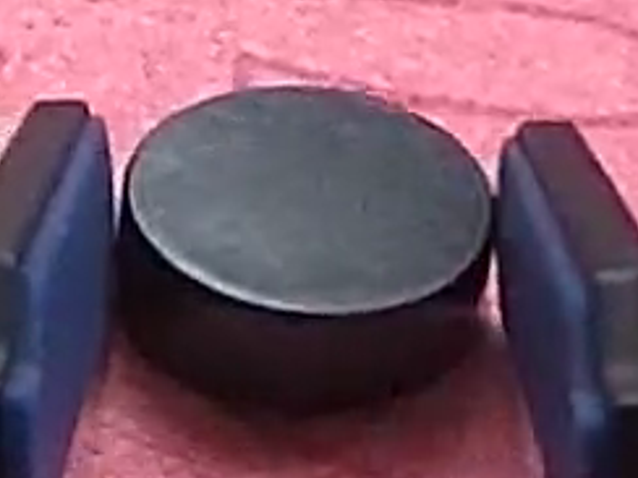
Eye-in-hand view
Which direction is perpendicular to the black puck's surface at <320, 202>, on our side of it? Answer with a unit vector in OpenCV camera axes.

[0.12, -0.69, -0.71]

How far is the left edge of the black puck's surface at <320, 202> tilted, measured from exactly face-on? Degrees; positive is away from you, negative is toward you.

-9

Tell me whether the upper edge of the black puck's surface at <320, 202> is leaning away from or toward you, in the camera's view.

Away from me.

